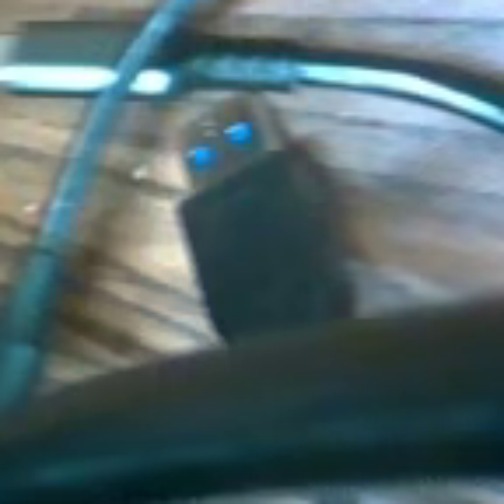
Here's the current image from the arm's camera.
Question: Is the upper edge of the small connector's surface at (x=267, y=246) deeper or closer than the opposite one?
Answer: Closer.

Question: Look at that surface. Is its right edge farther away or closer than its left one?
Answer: Closer.

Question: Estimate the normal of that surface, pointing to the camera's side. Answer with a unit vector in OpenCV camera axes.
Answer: x=-0.31, y=0.14, z=-0.94

